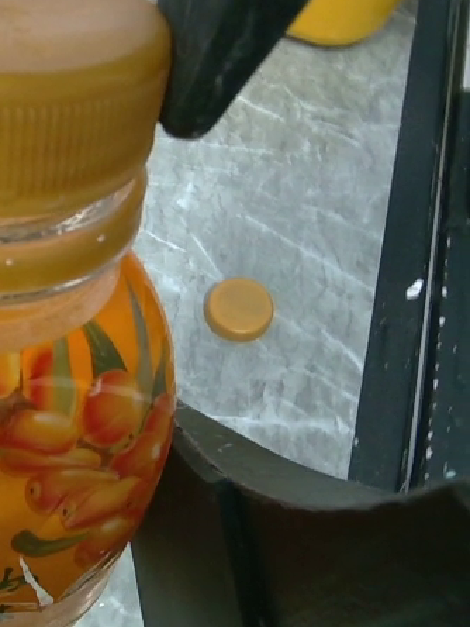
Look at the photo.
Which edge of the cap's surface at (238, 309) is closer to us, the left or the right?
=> left
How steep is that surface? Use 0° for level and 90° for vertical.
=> 4 deg
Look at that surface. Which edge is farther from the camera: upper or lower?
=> upper
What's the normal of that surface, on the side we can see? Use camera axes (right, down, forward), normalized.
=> x=0.15, y=-0.38, z=-0.91
